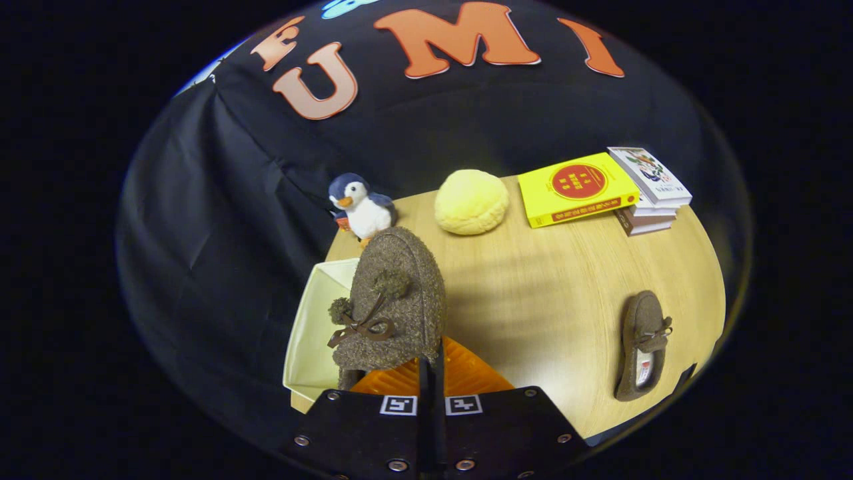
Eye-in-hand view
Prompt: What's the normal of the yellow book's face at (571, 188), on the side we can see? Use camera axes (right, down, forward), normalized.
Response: (-0.60, -0.55, -0.59)

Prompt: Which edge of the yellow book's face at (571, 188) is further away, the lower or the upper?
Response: The upper edge.

